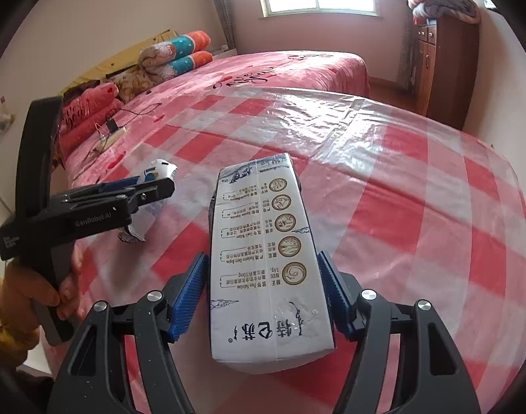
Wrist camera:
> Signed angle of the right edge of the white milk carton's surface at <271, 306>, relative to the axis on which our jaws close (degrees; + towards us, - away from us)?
12
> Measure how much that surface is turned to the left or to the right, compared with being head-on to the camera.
11° left
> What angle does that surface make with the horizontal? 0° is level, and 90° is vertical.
9°
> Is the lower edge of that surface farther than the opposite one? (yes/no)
No
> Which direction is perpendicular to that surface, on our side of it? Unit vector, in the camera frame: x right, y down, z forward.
x=-0.21, y=-0.71, z=-0.67
